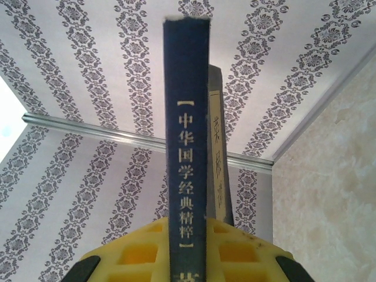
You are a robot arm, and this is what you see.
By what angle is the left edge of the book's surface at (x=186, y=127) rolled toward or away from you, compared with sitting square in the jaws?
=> Away by 3 degrees
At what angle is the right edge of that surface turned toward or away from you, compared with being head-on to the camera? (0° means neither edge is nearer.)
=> Toward by 4 degrees
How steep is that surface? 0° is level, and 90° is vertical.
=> 90 degrees
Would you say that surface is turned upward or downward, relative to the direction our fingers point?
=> Up
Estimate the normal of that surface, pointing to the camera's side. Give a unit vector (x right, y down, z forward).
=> [-0.06, 0.19, -0.98]
